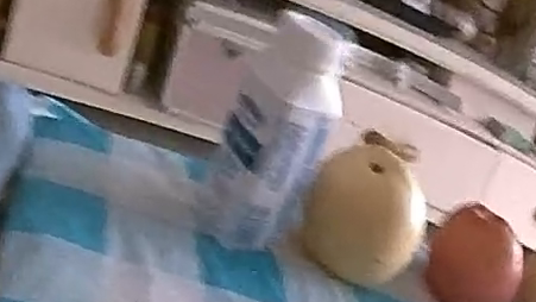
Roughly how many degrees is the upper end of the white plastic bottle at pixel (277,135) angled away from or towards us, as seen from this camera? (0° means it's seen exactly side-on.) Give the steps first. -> Ends: upper (323,23); lower (224,244)
Axis, lower to upper (right, down, forward): x=0.44, y=-0.85, z=-0.29
Result: Towards us by 16 degrees
